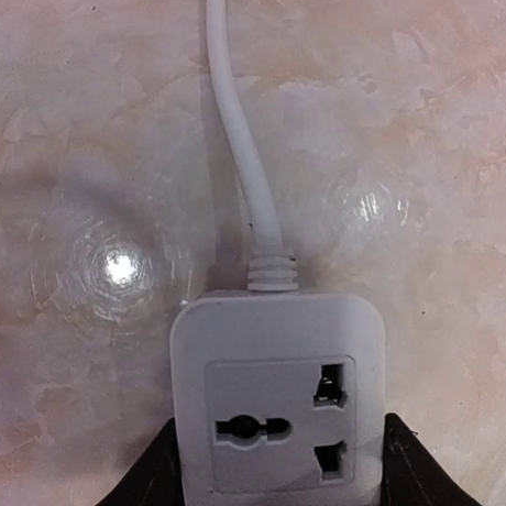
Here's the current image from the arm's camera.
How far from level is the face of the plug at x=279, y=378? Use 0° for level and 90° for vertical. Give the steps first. Normal (right, down, forward): (0.02, -0.14, -0.99)
Up: (0.17, -0.08, -0.98)
Result: 9°
